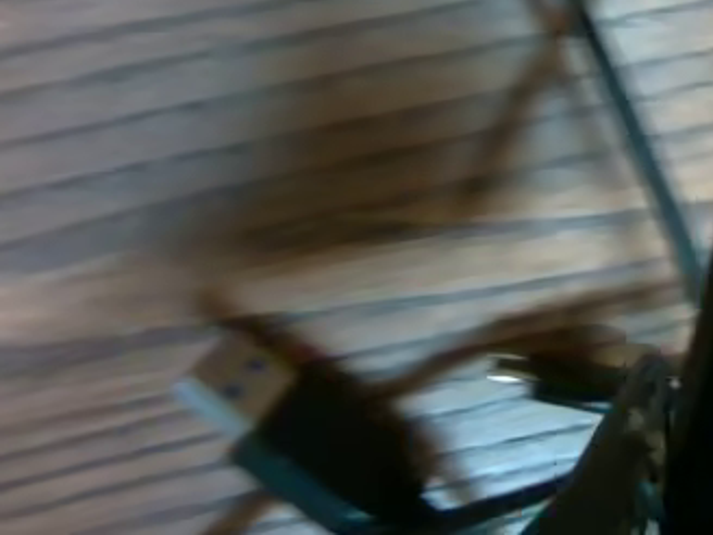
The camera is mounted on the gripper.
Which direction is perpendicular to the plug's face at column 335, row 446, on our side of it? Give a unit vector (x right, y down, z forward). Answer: (0.64, -0.51, -0.57)
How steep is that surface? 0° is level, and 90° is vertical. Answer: 70 deg
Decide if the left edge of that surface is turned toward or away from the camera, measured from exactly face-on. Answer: toward the camera
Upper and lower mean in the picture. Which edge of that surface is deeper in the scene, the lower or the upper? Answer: the upper edge
